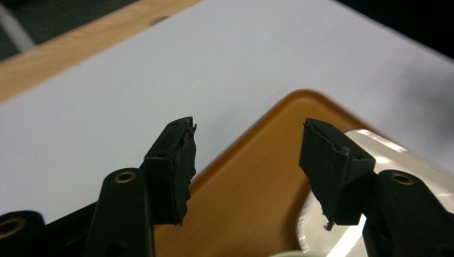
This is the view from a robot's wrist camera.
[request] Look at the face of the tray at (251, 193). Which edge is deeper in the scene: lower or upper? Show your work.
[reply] Normal (right, down, forward): [0.06, -0.50, -0.86]
Result: Upper
